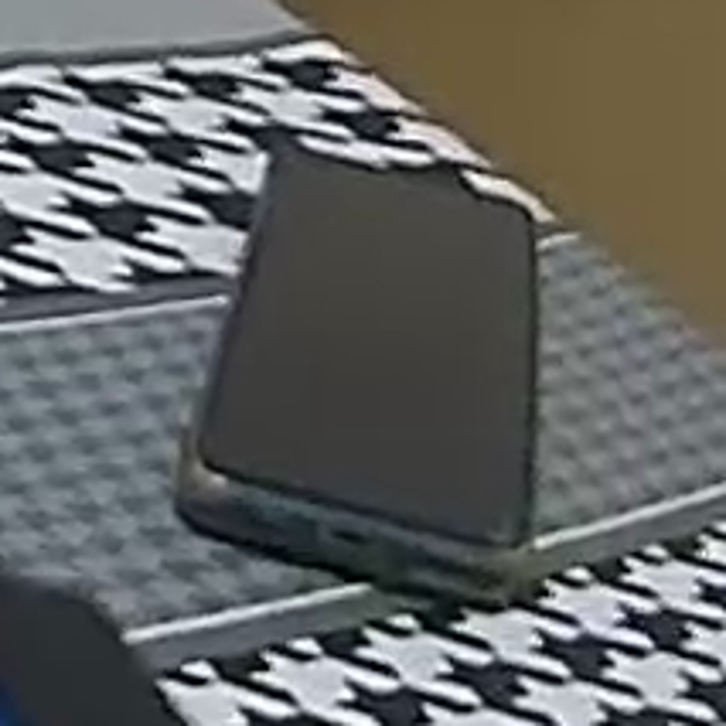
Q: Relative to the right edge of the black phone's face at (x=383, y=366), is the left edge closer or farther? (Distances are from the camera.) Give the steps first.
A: Normal (right, down, forward): (0.28, -0.84, -0.47)
Result: closer
